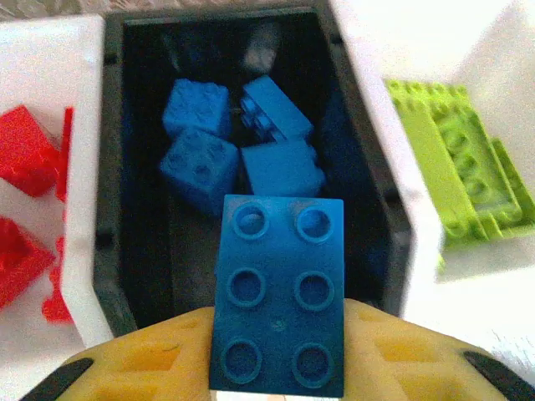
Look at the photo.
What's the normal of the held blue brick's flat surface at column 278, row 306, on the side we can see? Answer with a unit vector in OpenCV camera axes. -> [-0.03, -0.23, -0.97]
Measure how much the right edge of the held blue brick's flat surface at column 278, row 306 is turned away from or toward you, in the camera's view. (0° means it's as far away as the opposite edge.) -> 0°.
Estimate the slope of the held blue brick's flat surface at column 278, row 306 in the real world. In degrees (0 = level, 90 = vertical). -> 11°.
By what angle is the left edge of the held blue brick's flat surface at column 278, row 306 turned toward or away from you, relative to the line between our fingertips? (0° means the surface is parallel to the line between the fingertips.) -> 0°.
